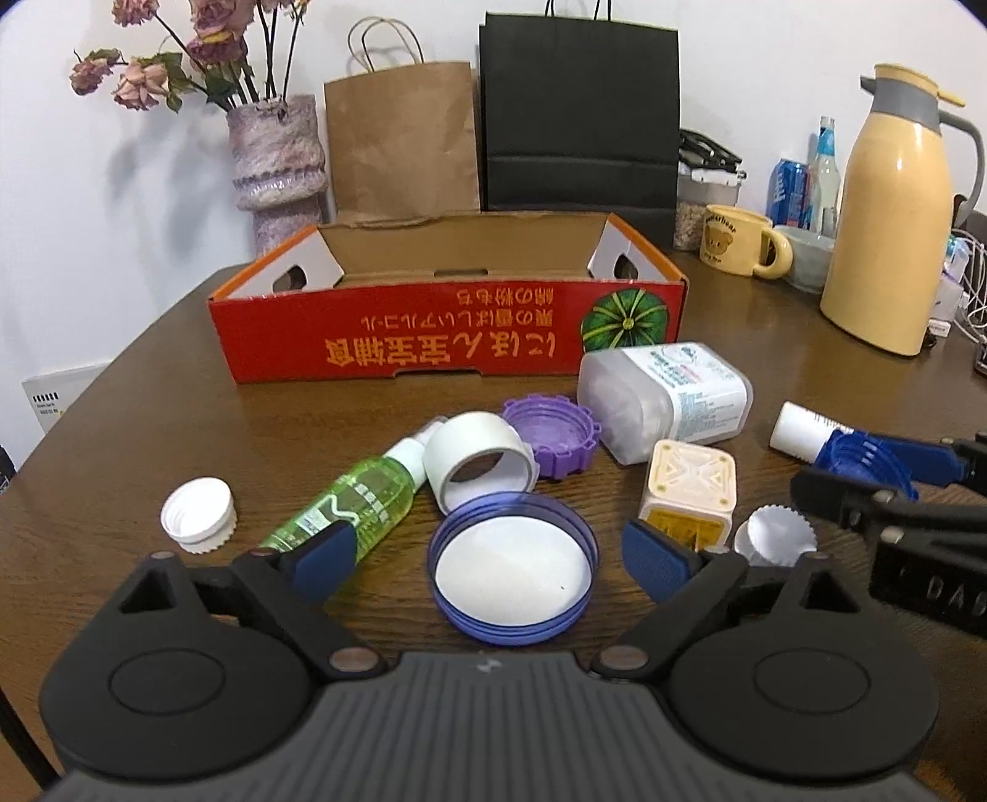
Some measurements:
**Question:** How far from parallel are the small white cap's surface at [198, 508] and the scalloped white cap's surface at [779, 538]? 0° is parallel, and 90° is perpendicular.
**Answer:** 2°

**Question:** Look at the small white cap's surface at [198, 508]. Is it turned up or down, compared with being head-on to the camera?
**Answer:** up

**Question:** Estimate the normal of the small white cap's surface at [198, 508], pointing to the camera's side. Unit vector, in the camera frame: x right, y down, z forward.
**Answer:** (0.00, -0.81, -0.59)

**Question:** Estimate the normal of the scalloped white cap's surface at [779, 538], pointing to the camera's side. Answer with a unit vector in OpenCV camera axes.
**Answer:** (-0.04, -0.81, -0.58)

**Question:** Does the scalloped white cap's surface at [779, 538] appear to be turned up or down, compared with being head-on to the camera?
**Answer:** up

